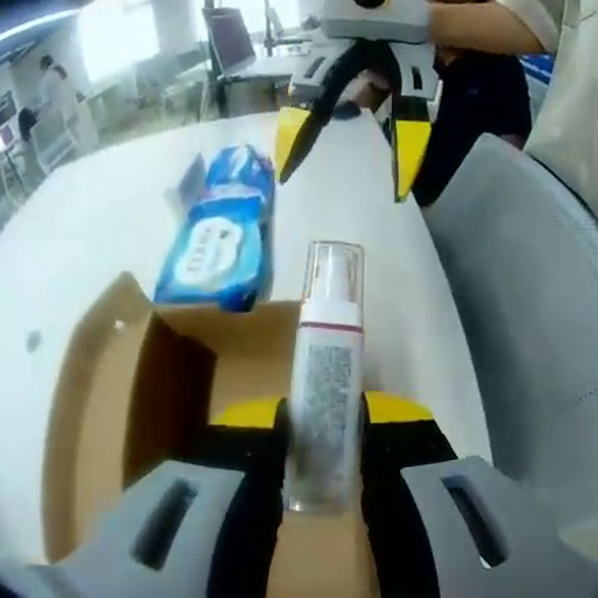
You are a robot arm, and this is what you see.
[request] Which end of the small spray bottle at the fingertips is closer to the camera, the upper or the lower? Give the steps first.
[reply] Ends: lower x=316, y=512; upper x=335, y=242
Axis, upper to lower (right, down, forward): x=-0.11, y=0.91, z=-0.40
Result: the lower end
